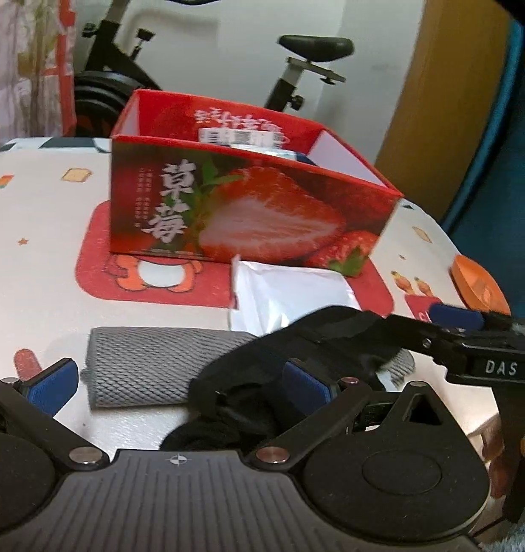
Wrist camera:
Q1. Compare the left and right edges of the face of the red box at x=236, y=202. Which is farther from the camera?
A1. the right edge

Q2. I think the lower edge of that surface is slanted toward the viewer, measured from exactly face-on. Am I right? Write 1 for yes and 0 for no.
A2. 0

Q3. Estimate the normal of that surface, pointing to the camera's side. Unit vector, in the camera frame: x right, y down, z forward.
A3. (0.20, 0.69, -0.69)

